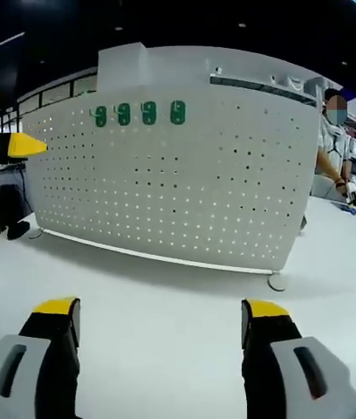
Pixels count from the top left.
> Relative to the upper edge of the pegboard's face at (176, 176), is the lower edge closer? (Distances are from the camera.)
no
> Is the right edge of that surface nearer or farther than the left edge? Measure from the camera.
nearer
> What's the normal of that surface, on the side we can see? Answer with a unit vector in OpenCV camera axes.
[-0.18, 0.39, -0.91]
